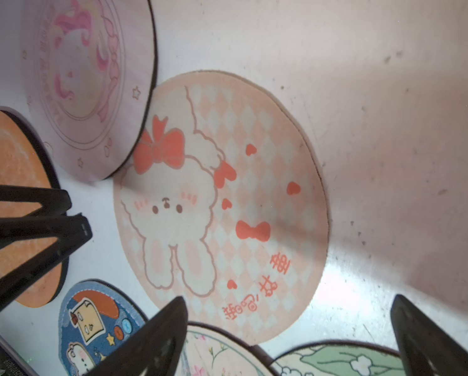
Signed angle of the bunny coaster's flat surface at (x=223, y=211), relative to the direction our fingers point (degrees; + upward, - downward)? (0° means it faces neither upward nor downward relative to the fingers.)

19

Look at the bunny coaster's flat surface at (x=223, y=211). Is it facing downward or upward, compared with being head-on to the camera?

down

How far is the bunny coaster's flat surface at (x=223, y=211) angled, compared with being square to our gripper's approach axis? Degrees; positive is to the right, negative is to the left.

-21

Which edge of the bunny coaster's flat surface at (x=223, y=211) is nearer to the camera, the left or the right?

right

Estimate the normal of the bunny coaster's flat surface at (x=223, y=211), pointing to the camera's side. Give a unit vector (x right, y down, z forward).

x=-0.58, y=0.12, z=-0.81

